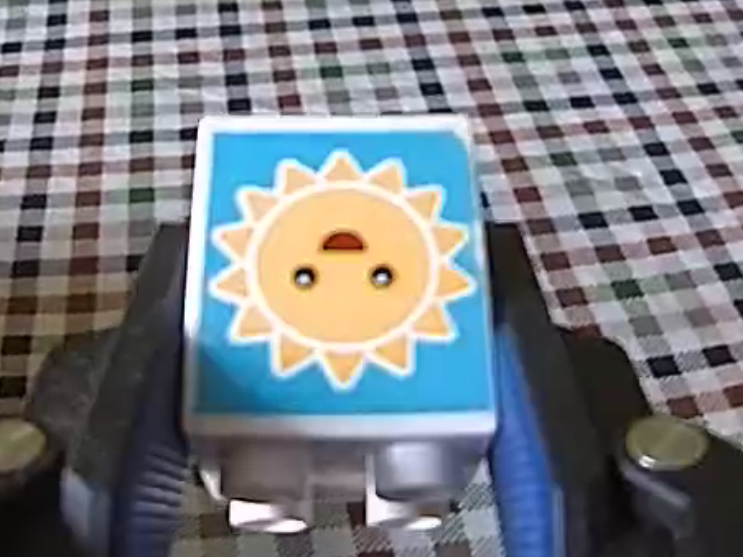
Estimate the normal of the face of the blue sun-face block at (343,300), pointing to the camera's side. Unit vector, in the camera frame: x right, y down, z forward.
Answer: (0.05, -0.40, -0.91)
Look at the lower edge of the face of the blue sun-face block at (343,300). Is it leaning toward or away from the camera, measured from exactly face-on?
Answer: toward
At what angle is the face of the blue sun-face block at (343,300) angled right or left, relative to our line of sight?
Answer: 1° right
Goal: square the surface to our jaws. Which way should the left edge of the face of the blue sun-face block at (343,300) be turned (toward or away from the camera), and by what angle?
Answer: 0°
